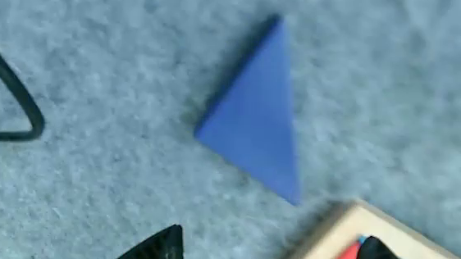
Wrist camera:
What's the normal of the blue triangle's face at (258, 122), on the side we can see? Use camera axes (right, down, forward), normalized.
x=0.00, y=0.34, z=-0.94
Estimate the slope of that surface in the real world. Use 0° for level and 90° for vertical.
2 degrees
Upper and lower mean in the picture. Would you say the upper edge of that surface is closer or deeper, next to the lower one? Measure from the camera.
Closer
